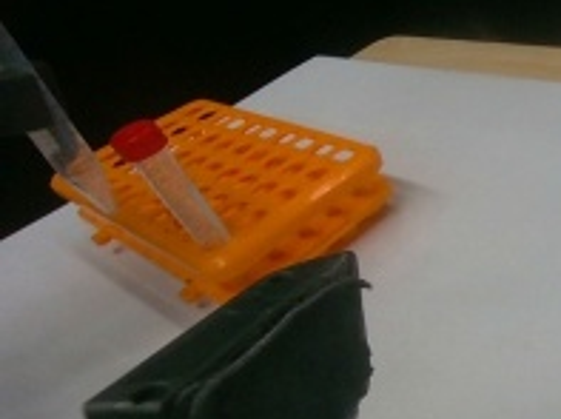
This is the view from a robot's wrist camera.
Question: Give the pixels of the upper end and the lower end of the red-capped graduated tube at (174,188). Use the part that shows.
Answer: (125,125) and (219,246)

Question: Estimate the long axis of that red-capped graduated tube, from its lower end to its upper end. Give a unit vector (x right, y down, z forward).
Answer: [-0.40, -0.71, -0.58]

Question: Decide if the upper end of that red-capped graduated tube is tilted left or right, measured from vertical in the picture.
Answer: left

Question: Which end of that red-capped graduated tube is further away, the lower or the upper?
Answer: lower

